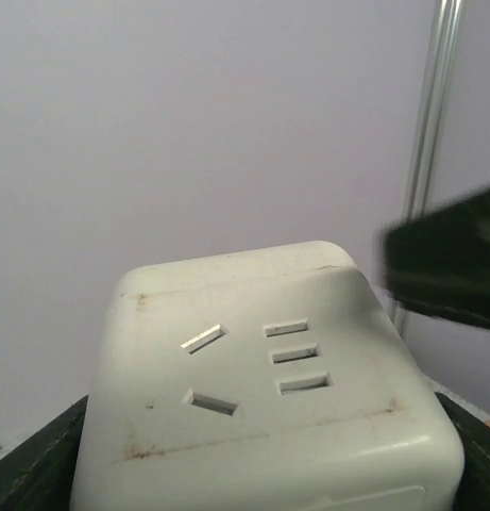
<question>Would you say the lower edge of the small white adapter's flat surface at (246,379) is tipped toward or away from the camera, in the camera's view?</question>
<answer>toward the camera</answer>
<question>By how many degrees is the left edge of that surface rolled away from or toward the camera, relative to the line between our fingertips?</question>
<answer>away from the camera by 3 deg</answer>
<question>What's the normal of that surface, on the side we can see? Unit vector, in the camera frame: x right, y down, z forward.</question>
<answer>(-0.09, -0.83, -0.54)</answer>
